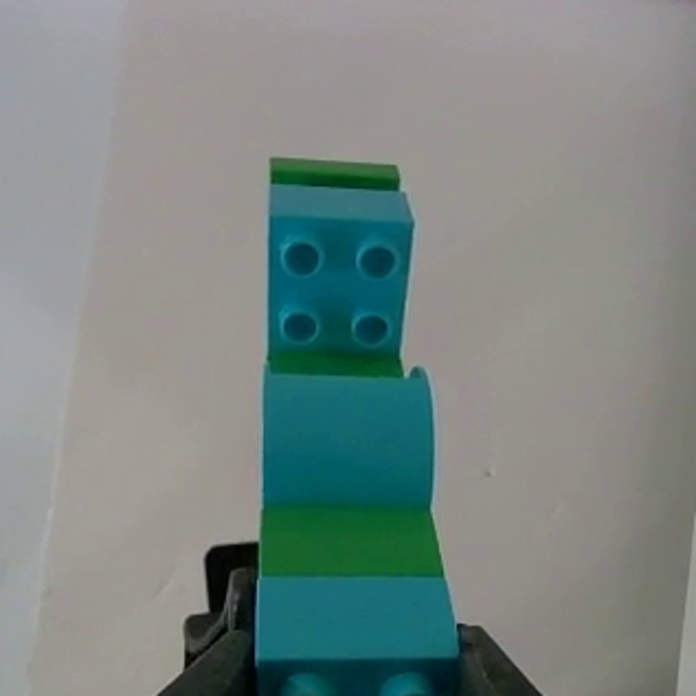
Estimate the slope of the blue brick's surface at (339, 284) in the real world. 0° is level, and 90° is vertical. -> 81°.
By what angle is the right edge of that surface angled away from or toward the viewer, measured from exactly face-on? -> Away from the viewer by 2°.
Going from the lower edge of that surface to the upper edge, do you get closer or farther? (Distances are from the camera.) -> Closer.
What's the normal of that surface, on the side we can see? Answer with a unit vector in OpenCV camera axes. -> [0.04, 0.34, -0.94]
